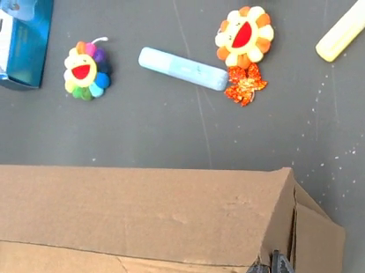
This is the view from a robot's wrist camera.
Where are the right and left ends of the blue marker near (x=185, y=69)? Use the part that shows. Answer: (x=227, y=82) and (x=139, y=56)
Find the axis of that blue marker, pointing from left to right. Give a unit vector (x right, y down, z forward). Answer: [0.78, 0.27, -0.56]
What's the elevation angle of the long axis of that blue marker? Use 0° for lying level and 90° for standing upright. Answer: 3 degrees
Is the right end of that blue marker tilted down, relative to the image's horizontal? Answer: yes
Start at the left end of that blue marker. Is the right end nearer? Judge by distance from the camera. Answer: yes
